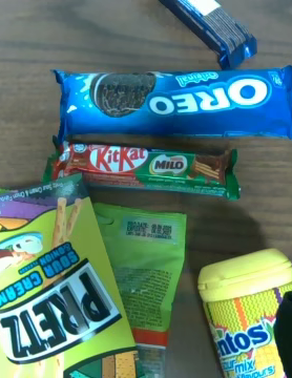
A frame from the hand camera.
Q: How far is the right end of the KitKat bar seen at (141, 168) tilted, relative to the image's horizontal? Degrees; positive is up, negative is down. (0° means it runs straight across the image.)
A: -7
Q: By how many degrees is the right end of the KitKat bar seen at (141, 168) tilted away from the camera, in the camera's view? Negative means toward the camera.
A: 5
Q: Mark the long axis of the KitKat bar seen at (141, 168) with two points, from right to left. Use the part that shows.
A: (240, 181) and (45, 156)
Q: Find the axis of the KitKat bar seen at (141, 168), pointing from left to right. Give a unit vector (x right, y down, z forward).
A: [0.99, 0.13, 0.09]
